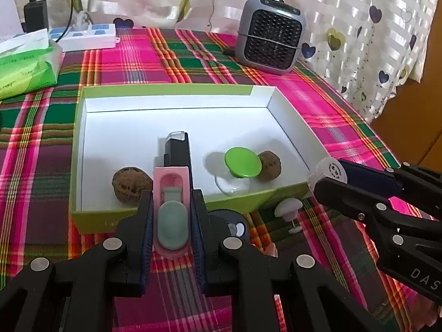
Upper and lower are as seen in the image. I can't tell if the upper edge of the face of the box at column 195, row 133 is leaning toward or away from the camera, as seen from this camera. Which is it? Away from the camera
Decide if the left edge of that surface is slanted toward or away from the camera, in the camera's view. Toward the camera
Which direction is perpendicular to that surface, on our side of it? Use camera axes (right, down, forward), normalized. x=0.27, y=-0.63, z=-0.73
